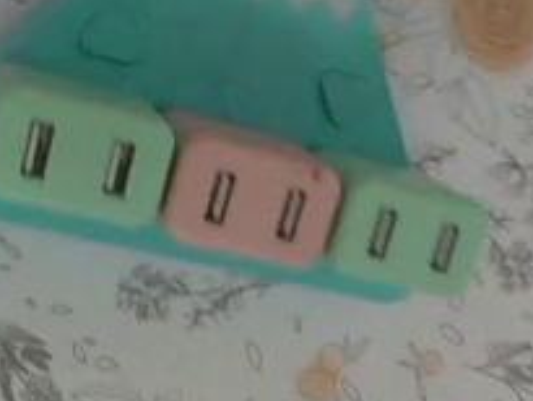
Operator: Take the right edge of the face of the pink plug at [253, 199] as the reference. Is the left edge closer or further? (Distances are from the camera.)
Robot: closer
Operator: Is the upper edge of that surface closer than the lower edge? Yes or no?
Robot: yes
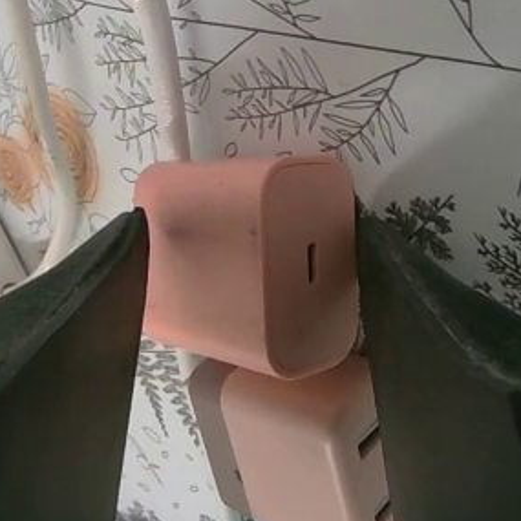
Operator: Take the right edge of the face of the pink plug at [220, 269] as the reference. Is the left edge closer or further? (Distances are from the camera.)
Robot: further
